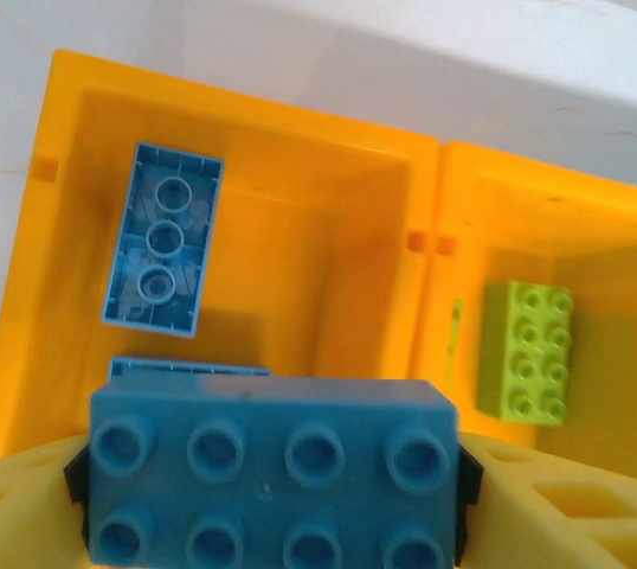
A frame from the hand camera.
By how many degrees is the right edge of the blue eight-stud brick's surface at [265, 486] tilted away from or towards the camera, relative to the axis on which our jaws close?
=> 2° towards the camera
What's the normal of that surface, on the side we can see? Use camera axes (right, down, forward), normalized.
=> (0.07, 0.03, -1.00)
